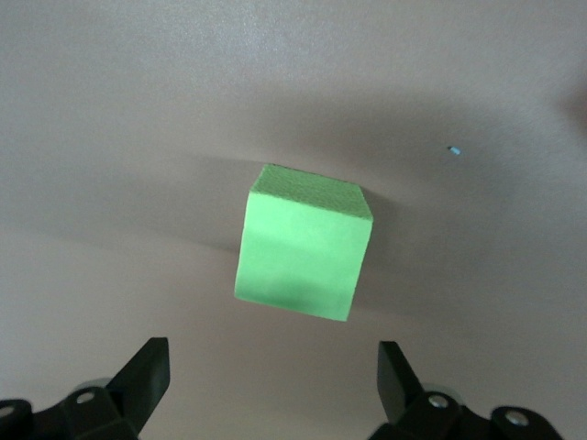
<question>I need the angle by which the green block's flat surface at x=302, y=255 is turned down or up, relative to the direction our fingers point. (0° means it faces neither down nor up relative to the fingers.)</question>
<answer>16° down.</answer>
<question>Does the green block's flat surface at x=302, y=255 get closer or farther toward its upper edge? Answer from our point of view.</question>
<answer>Closer.</answer>
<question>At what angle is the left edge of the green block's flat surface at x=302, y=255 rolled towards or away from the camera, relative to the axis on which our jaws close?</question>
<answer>3° away from the camera.</answer>
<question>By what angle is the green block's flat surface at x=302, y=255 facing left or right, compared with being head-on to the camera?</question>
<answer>3° left.</answer>
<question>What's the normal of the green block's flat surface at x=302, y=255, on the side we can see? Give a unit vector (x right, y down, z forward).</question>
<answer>x=-0.06, y=0.35, z=-0.93</answer>
